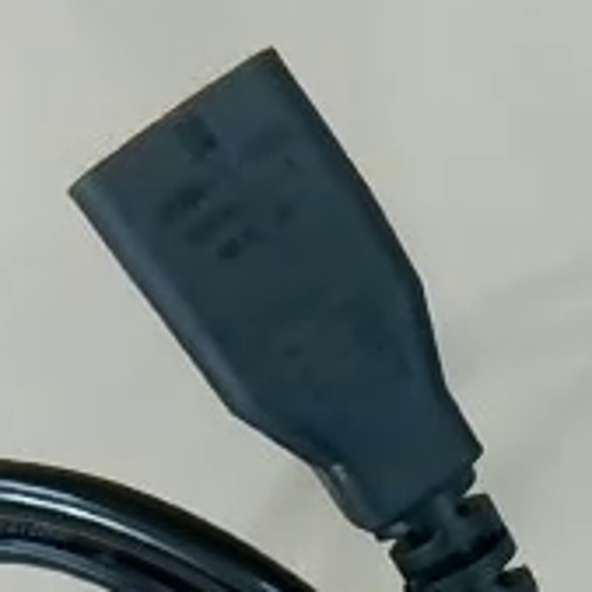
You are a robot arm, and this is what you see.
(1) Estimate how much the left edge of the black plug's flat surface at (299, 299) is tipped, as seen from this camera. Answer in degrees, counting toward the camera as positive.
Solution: 4
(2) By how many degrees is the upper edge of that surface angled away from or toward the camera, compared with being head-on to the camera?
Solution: toward the camera by 2°
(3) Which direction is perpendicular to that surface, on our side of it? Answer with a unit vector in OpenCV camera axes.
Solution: [0.08, 0.04, -1.00]
